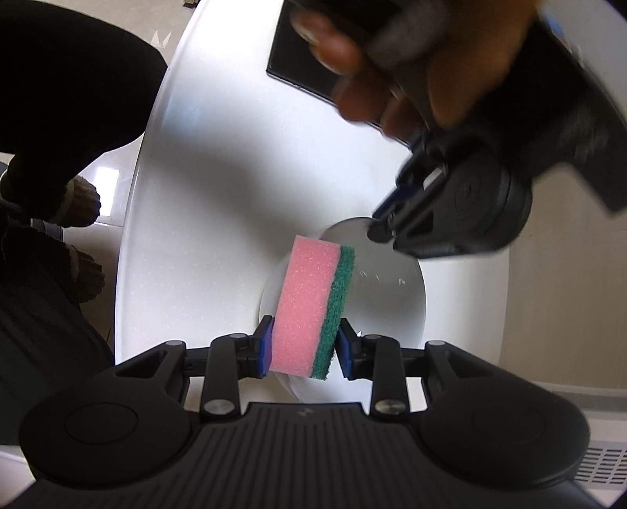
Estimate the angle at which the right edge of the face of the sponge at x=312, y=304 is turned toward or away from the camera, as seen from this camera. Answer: 0°
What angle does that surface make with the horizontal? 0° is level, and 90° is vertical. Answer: 38°
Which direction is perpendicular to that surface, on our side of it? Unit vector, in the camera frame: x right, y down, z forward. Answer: [0.01, -0.29, -0.96]
